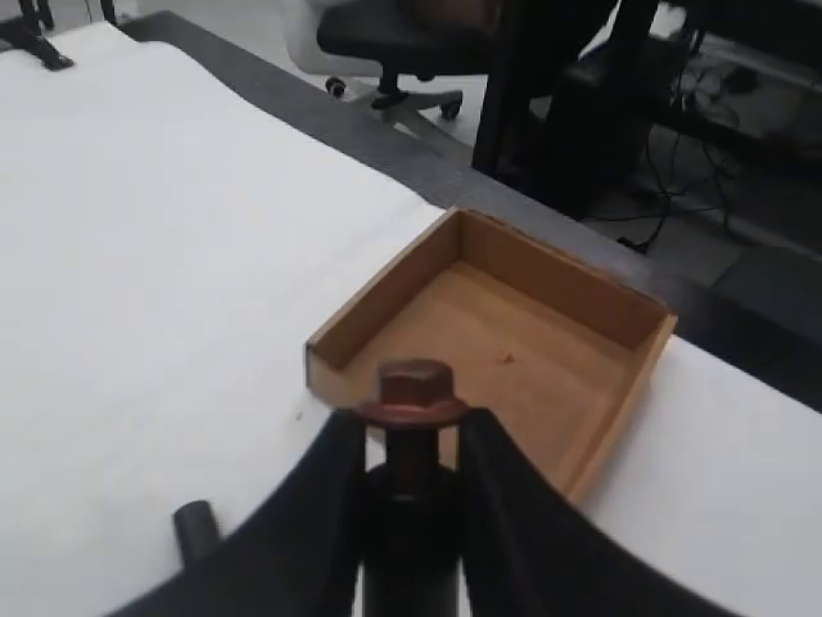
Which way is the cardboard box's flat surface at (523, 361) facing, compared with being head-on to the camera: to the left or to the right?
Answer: To the right.
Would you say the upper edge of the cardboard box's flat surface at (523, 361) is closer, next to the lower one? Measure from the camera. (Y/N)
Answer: N
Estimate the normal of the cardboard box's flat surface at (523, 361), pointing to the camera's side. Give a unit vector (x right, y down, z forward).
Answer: [0.10, -0.68, -0.73]
